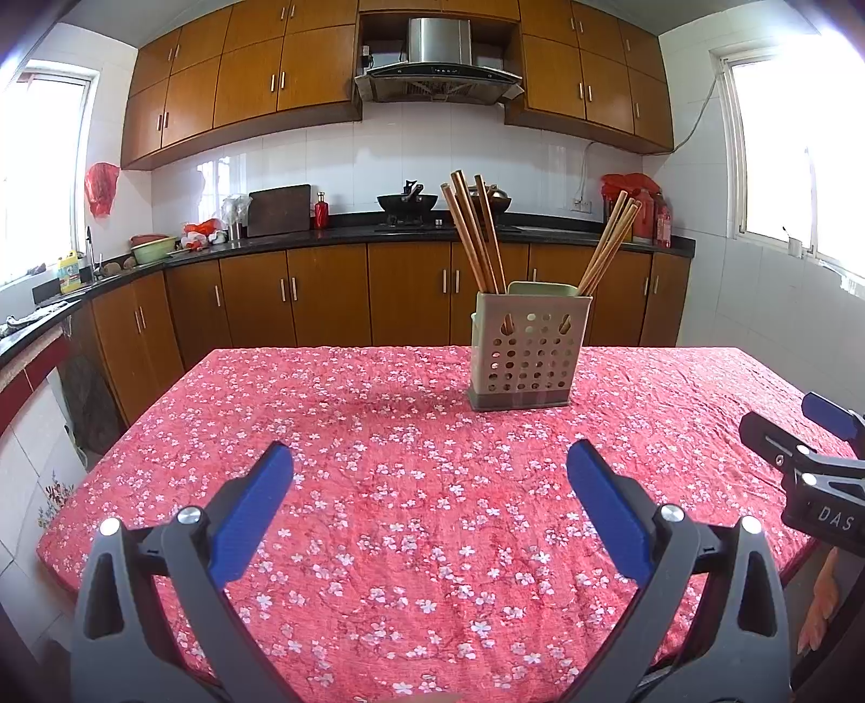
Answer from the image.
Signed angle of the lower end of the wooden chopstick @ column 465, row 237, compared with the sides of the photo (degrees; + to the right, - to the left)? 20
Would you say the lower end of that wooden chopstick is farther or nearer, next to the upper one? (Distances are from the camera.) Farther
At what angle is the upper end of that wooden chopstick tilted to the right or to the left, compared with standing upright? Left by 21°
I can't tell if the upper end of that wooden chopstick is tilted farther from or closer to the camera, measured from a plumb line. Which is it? Closer
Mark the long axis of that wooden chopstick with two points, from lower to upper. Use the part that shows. column 484, row 293 and column 444, row 182
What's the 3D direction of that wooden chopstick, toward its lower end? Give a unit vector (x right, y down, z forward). x=0.36, y=0.72, z=0.59
